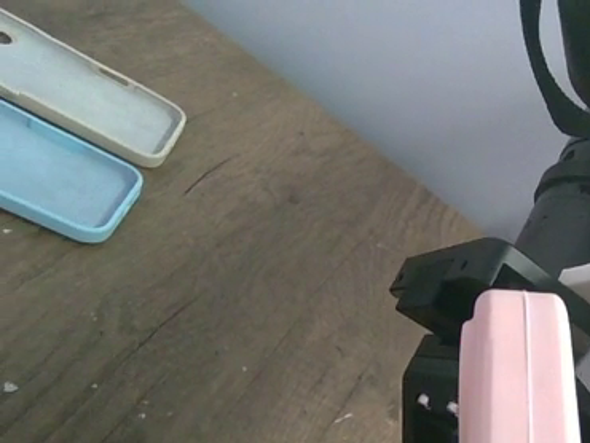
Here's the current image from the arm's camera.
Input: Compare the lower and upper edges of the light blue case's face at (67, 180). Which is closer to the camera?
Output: the lower edge
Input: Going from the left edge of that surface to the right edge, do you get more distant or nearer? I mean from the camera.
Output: more distant
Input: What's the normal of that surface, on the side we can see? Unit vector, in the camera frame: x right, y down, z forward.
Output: (0.40, -0.70, -0.59)
